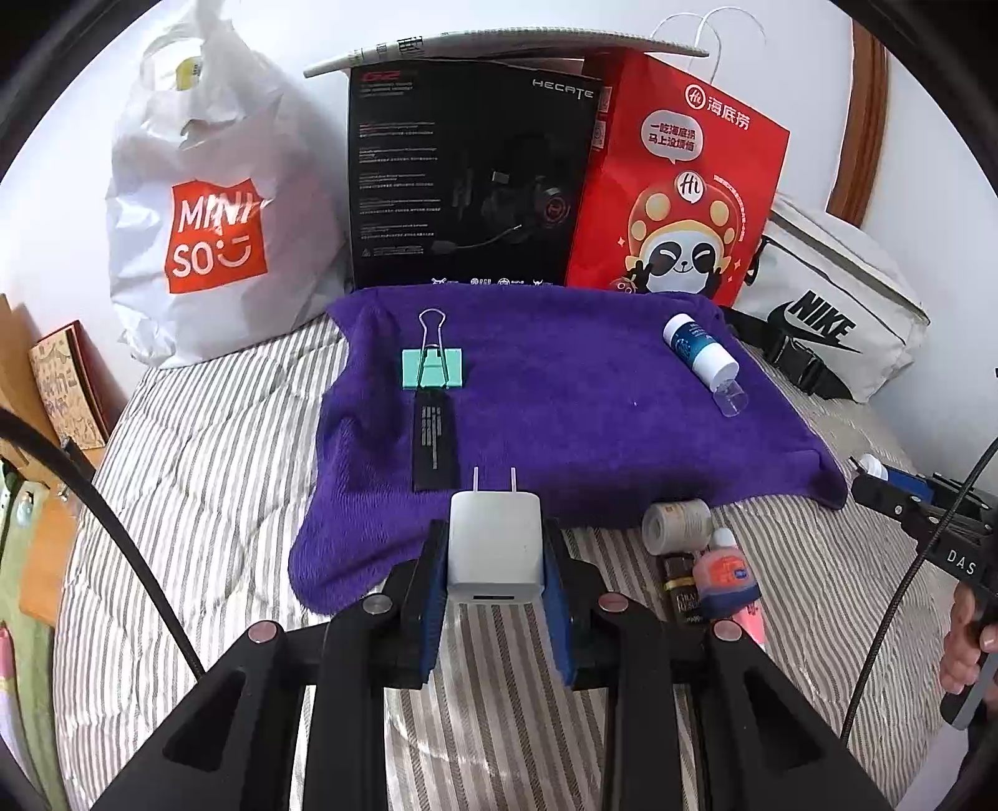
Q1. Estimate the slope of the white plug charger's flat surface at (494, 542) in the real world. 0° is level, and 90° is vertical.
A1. 10 degrees.

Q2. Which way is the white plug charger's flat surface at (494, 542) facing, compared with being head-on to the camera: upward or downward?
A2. Upward.

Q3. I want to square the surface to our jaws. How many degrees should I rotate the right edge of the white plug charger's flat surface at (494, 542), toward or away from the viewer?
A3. Turn it toward the viewer by 1 degree.

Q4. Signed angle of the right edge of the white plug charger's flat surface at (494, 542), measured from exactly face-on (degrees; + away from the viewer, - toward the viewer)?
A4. 2

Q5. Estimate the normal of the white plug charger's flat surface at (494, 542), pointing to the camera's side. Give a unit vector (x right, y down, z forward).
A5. [0.05, -0.58, -0.81]

